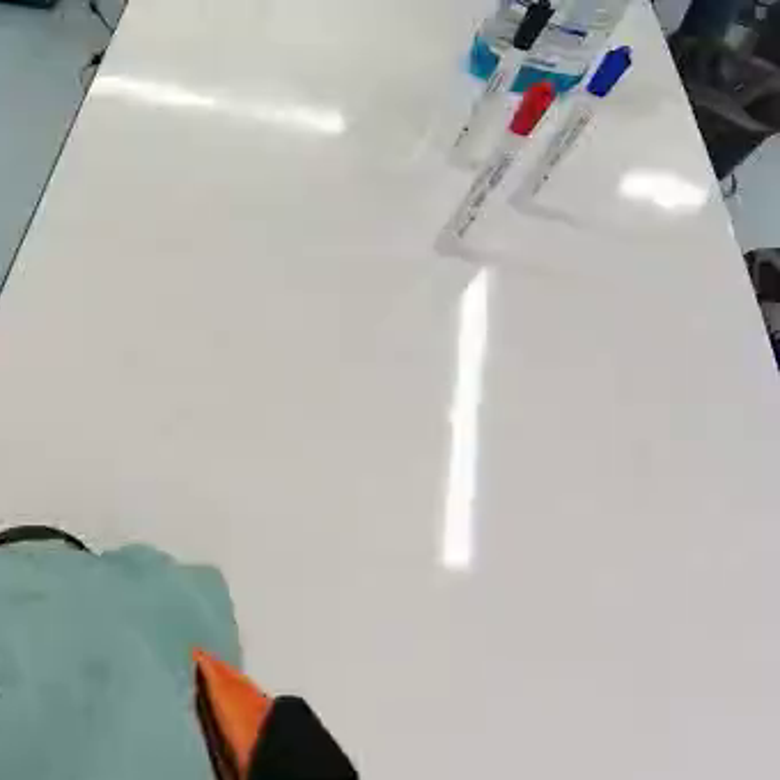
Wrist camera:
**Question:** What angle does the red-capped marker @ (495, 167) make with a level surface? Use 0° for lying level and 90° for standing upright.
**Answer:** 87°

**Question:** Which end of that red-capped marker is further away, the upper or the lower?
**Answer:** Lower

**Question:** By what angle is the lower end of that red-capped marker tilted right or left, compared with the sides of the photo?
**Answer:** 32° left

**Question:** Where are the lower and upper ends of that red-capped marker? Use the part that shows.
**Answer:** (447, 242) and (548, 82)

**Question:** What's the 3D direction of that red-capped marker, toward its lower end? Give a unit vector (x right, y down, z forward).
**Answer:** [-0.42, 0.66, 0.62]

